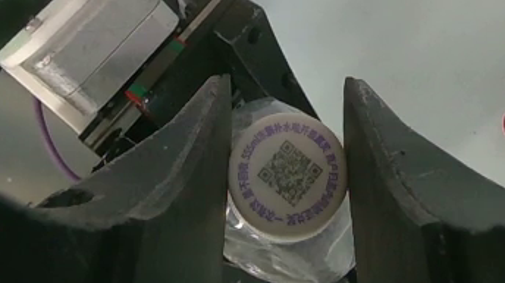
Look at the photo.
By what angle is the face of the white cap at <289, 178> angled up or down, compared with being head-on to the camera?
Up by 4 degrees.

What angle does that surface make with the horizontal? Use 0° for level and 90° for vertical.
39 degrees.

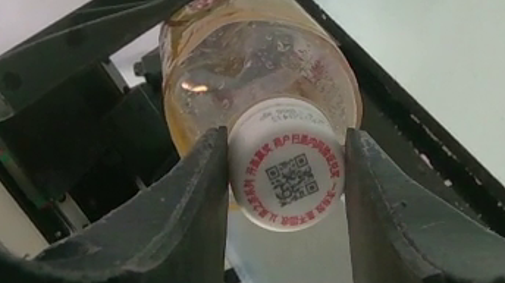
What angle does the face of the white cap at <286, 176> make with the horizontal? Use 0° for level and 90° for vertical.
70 degrees.

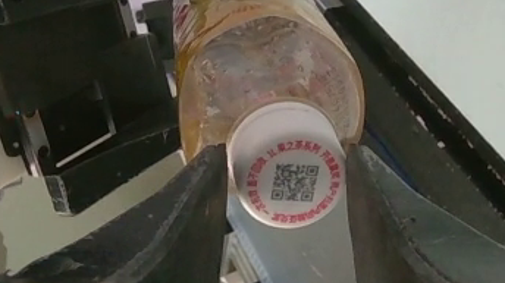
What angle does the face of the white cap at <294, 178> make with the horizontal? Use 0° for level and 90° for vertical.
67 degrees.

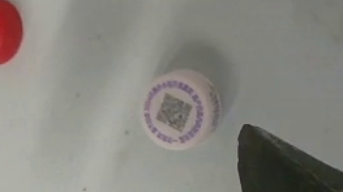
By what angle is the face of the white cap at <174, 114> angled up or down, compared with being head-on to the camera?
Down by 3 degrees.

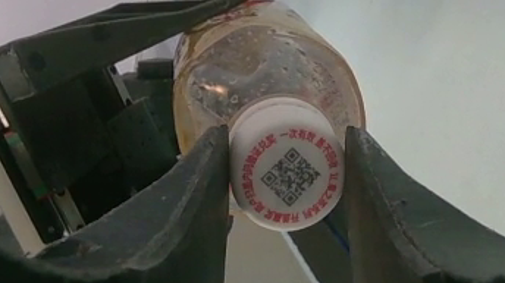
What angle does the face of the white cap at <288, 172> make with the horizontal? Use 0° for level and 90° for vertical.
61 degrees.

